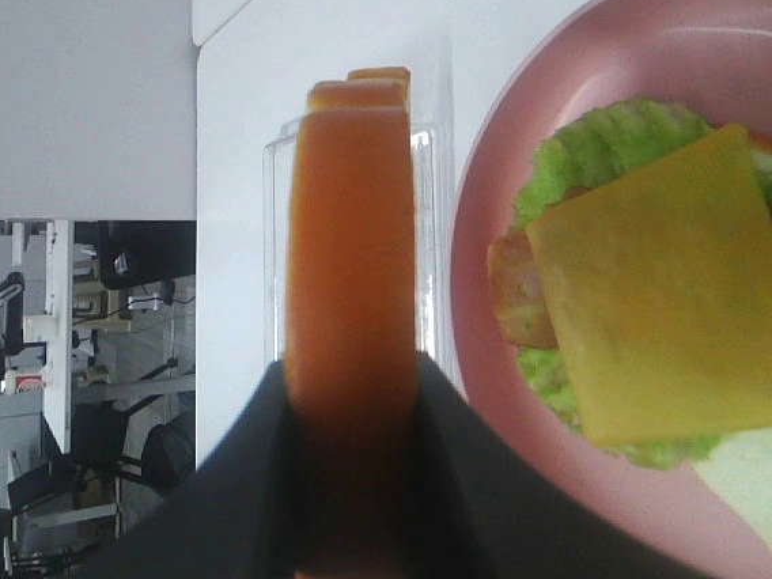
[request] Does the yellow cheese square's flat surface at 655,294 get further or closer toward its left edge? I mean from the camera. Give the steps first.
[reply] Normal (right, down, forward): (-0.83, 0.06, -0.55)
Result: further
